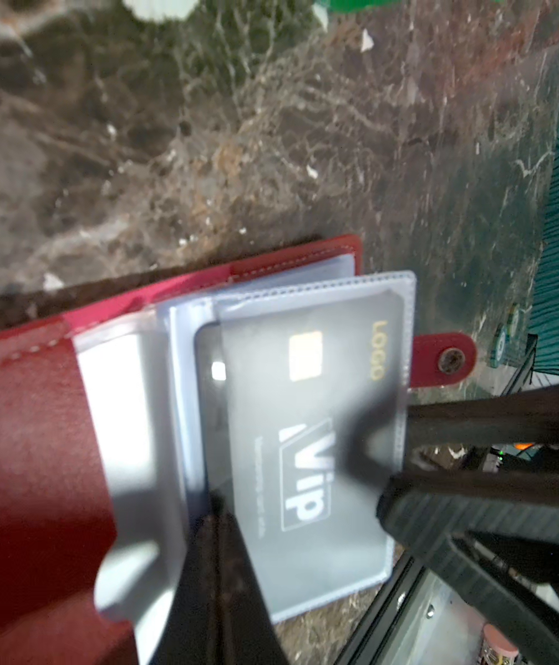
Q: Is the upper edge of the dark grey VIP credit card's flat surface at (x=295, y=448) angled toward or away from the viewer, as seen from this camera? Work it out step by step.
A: Normal (right, down, forward): (0.42, 0.28, -0.86)
Result: Toward.
